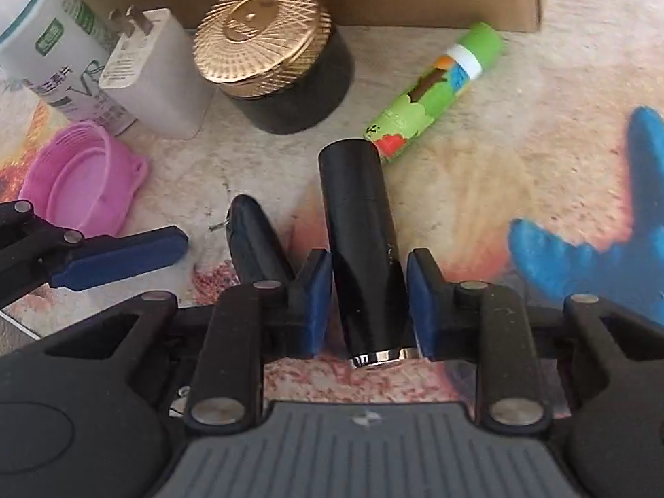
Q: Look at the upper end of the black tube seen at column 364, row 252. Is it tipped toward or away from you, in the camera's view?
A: Away.
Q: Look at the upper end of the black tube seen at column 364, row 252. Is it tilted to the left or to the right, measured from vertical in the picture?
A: Left.
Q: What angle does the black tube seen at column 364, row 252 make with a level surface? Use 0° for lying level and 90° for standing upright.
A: 2°.
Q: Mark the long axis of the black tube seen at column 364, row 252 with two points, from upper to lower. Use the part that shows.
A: column 345, row 139 and column 382, row 364
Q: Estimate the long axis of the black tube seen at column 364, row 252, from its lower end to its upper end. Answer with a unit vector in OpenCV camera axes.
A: [-0.12, -0.92, 0.38]
